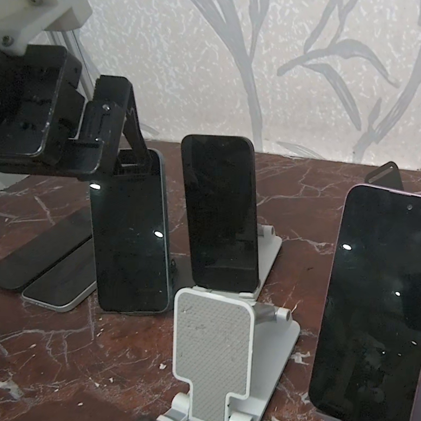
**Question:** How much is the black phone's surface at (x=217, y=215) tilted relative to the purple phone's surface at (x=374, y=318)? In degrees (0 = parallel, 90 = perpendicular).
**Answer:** 21°.

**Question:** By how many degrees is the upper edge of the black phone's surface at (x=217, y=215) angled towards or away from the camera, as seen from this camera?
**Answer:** 17° towards.

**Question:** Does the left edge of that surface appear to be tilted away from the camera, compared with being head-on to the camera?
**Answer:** Yep.

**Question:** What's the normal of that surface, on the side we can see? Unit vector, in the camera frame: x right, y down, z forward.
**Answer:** [-0.46, 0.26, -0.85]

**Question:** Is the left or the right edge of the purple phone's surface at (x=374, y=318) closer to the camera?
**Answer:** Right.

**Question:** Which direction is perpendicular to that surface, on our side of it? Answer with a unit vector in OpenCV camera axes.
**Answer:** [-0.64, -0.05, -0.77]

